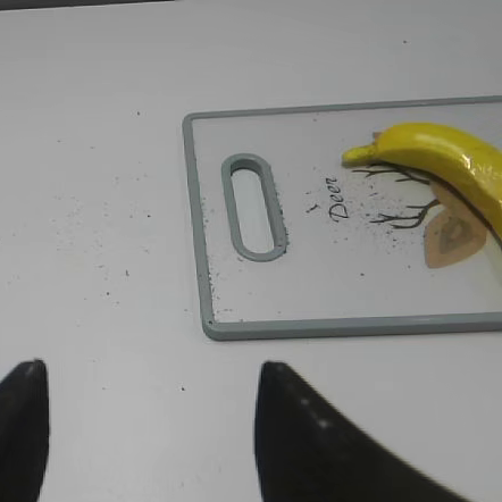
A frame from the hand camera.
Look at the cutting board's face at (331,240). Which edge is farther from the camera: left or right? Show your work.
Normal (right, down, forward): [0.10, -0.61, -0.79]
Result: The right edge

